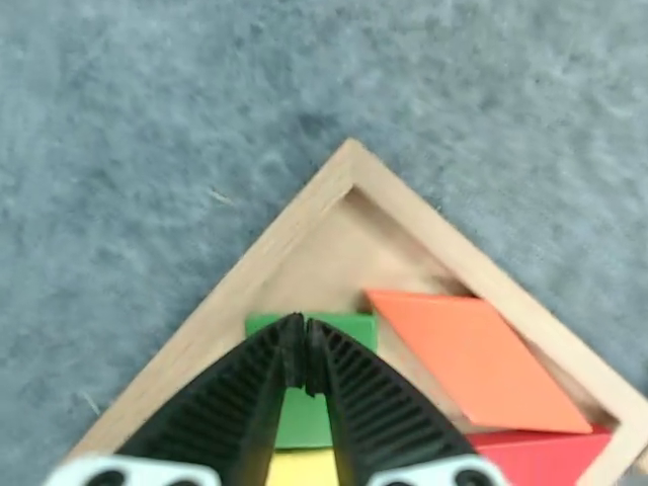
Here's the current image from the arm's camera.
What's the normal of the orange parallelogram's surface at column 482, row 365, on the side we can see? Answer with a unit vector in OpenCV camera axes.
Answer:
[0.05, 0.00, -1.00]
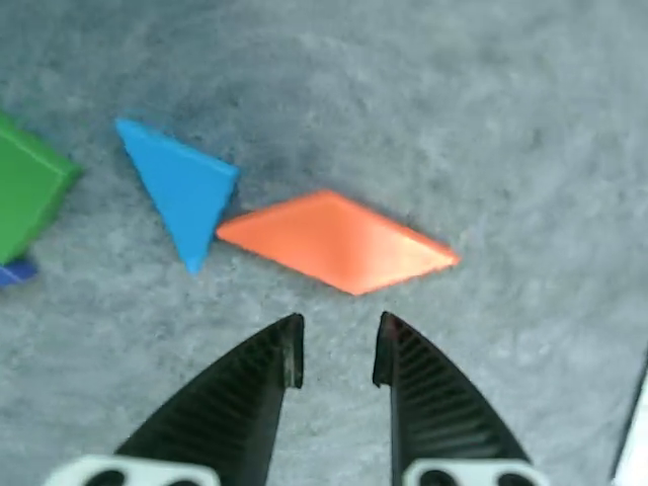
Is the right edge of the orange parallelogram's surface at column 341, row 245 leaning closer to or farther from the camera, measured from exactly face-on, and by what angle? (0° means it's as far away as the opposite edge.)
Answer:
Farther by 4 degrees.
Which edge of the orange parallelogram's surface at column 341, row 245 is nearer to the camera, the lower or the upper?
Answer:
Upper.
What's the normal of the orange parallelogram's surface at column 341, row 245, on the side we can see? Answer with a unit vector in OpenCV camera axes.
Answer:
[0.04, 0.35, -0.94]
